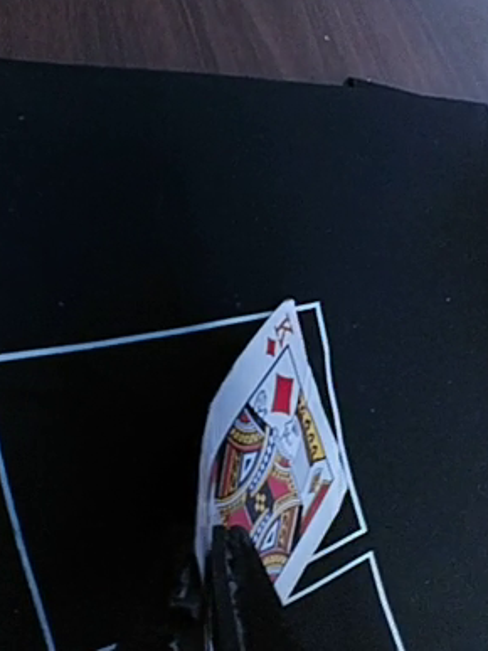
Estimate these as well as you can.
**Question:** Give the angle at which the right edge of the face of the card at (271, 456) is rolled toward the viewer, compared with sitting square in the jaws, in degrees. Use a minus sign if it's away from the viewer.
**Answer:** -35

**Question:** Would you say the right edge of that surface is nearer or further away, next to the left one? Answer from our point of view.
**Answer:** further away

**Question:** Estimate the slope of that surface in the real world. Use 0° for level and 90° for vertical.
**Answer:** 9°

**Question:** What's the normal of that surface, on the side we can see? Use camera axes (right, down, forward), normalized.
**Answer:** (0.63, -0.12, -0.77)

